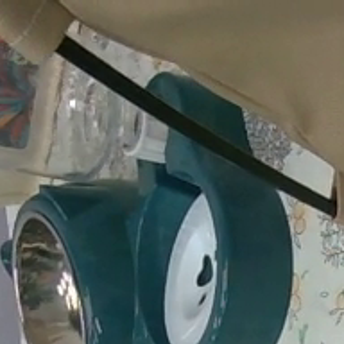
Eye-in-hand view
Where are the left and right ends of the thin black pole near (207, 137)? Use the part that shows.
(57, 48) and (335, 214)
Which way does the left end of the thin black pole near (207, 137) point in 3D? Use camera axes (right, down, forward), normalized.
[-0.81, -0.39, -0.44]
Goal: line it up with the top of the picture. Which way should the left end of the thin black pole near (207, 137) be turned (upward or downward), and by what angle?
Turn it down by 31 deg
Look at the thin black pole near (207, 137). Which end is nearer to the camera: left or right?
Left
